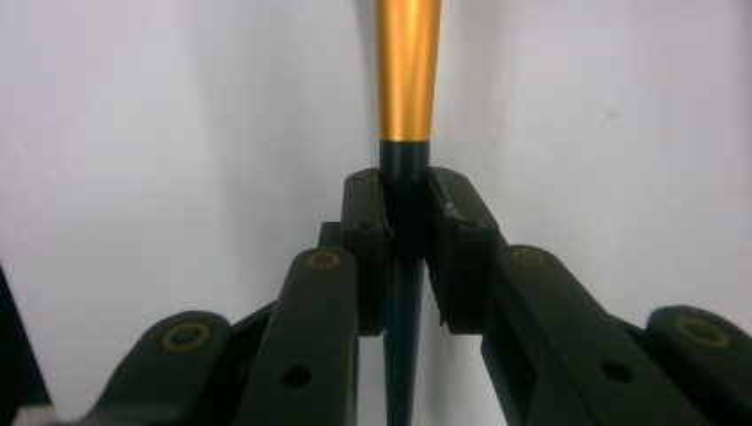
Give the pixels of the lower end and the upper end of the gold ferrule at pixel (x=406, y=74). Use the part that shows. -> (x=404, y=141) and (x=408, y=0)
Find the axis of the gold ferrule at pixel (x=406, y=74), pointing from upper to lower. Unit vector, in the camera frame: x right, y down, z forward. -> x=-0.01, y=0.93, z=0.36
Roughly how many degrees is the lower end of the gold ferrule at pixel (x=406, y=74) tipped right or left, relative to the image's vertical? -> 2 degrees left.
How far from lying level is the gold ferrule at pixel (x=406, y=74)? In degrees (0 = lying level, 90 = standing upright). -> 12 degrees.
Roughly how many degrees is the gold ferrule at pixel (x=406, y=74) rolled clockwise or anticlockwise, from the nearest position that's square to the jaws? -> 0 degrees.
